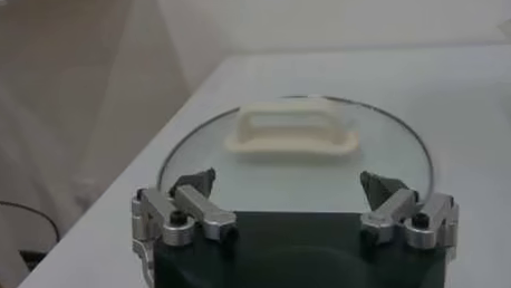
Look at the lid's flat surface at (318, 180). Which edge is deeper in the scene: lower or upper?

upper

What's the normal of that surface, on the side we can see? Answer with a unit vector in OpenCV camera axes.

(-0.13, -0.82, -0.55)

